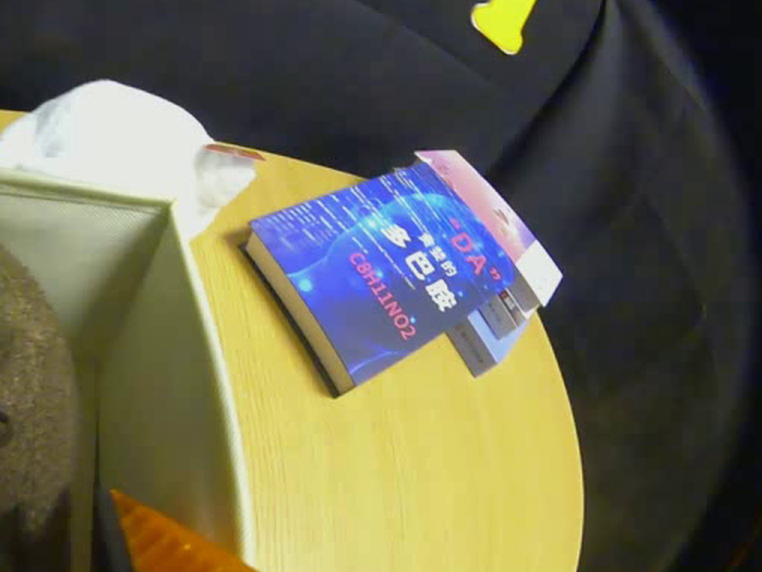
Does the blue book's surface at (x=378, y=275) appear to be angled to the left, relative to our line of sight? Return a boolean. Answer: false
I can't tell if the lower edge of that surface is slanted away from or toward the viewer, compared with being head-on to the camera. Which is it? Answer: toward
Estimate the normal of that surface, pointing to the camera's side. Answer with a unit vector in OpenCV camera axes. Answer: x=0.46, y=-0.50, z=-0.74
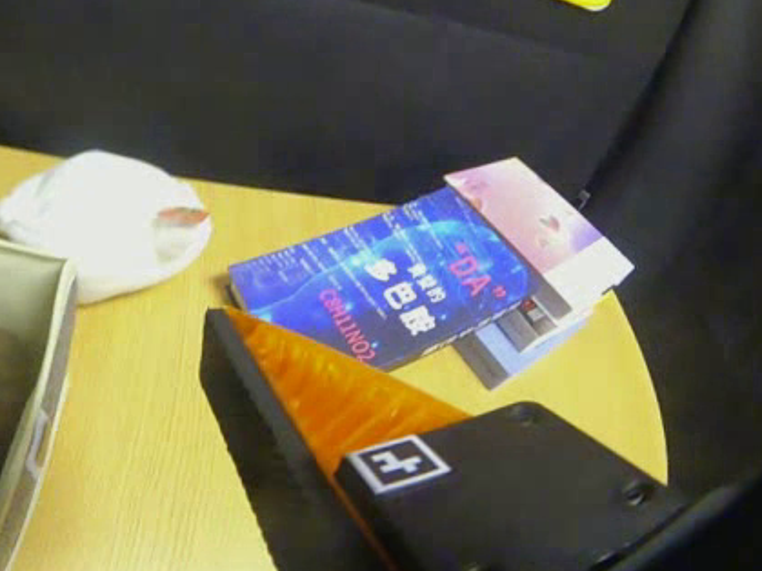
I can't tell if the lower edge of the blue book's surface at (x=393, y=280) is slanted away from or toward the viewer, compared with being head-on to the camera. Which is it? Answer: toward
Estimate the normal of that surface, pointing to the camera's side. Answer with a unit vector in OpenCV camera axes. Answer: x=0.20, y=-0.55, z=-0.81
